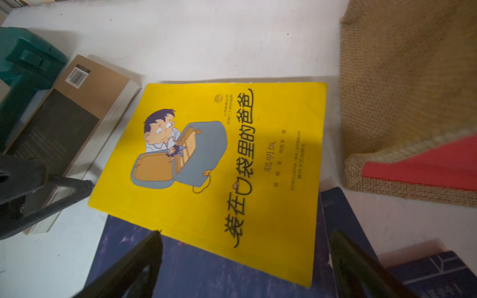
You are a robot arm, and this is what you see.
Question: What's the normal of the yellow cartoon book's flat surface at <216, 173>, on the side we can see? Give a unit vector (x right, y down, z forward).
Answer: [-0.28, -0.35, -0.89]

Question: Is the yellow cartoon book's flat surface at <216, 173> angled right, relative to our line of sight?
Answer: Nope

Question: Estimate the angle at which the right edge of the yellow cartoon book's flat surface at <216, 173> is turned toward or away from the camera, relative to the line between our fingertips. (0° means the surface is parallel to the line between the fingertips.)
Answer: 15 degrees toward the camera

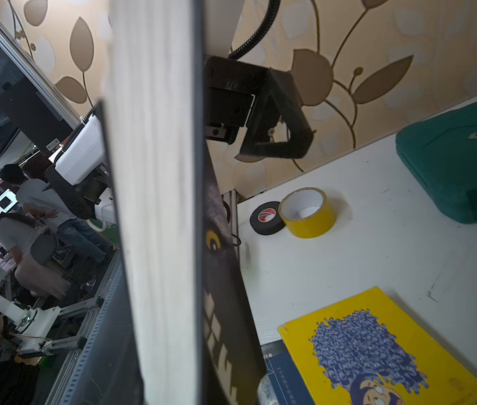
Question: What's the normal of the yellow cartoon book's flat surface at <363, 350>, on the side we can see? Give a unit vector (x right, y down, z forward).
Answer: [-0.37, -0.73, -0.57]

